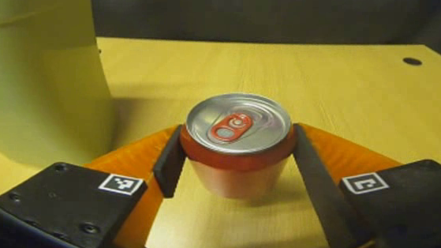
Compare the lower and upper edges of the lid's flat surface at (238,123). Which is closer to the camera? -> Lower.
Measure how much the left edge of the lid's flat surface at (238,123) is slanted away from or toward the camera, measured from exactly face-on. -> 0 deg.
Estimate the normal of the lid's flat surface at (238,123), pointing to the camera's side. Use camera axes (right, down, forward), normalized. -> [-0.05, -0.66, -0.75]
